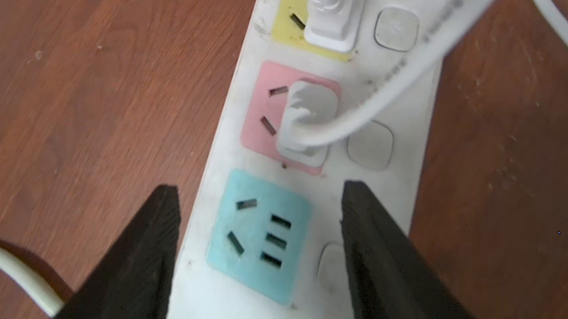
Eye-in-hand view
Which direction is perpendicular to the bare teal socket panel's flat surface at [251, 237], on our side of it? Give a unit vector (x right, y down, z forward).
x=-0.23, y=0.10, z=-0.97
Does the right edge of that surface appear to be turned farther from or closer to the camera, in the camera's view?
Closer.
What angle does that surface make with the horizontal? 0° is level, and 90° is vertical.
1 degree.
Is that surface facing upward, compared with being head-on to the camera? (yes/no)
No.
